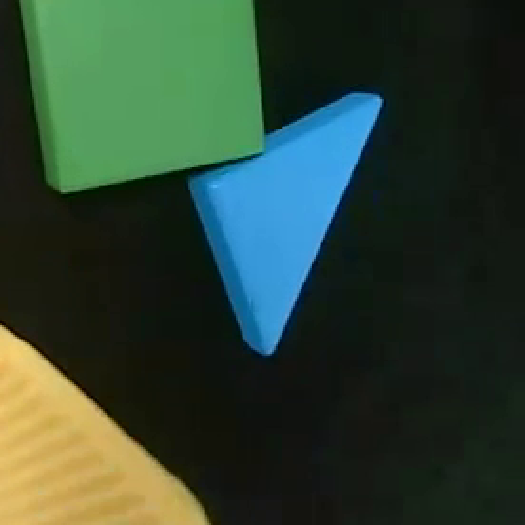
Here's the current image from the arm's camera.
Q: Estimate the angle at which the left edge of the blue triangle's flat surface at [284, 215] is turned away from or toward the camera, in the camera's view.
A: Toward by 33°.
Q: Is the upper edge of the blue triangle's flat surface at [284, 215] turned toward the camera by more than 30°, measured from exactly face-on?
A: No.
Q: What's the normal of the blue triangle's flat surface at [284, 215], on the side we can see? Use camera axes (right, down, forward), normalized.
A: (0.52, 0.27, -0.81)
